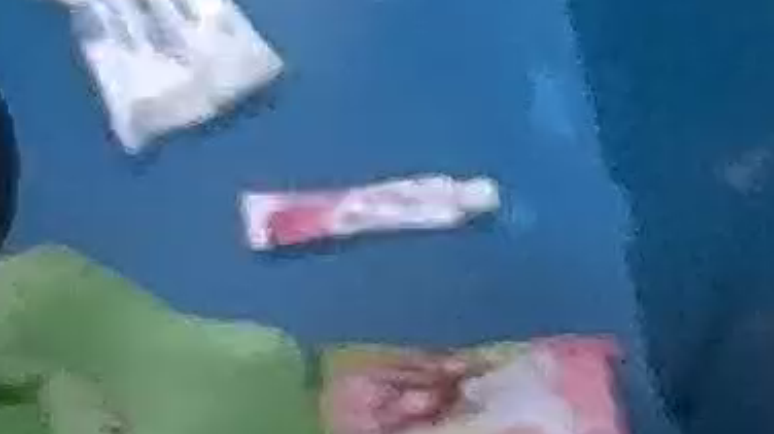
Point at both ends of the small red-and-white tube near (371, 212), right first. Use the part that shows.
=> (501, 192) and (240, 228)
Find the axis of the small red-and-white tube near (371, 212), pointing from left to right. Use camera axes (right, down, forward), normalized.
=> x=0.99, y=-0.15, z=0.05
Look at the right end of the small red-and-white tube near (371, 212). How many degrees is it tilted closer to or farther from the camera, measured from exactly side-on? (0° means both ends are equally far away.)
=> 2° farther
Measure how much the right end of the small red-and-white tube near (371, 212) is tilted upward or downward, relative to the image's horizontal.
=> 8° up
